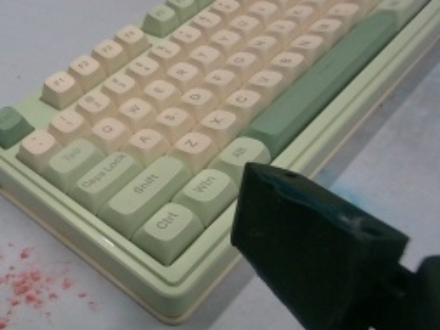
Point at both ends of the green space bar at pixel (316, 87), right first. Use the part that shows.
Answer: (391, 13) and (258, 146)
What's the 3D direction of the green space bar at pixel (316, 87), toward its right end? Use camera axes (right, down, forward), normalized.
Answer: [0.54, -0.56, 0.63]
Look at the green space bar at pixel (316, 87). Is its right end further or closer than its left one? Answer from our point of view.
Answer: Further.
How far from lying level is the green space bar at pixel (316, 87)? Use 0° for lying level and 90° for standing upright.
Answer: 0 deg.
